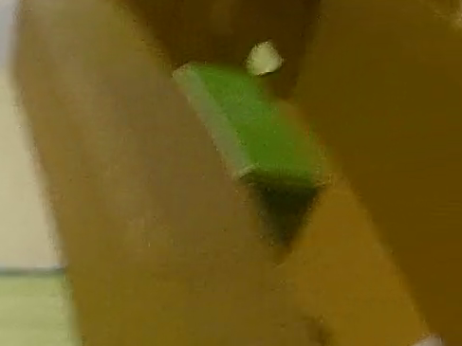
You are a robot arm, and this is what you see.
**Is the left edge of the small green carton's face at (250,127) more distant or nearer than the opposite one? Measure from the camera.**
nearer

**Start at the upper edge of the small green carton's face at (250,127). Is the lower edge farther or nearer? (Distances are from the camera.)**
nearer

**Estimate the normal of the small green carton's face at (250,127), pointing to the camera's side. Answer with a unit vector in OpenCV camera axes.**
(0.36, -0.79, -0.50)

